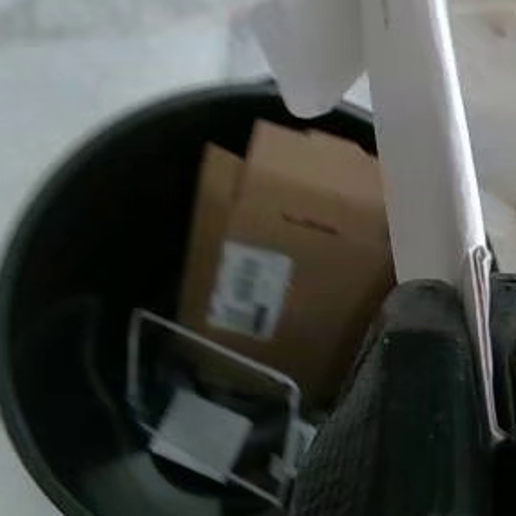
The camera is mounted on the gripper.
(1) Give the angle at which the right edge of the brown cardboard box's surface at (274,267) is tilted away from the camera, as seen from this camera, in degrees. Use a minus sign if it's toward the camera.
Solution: -16
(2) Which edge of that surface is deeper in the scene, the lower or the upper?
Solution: The lower edge.
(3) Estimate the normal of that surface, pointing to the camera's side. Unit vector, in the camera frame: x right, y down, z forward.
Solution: (-0.22, 0.63, -0.74)
